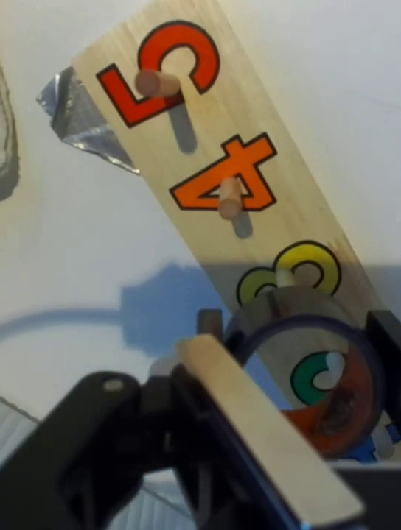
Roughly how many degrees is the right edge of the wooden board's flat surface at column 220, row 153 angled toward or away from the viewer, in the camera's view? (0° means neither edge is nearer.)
Toward the viewer by 2 deg.
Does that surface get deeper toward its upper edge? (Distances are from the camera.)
No.
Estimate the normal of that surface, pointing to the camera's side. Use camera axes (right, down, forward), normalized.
(-0.07, 0.35, -0.94)
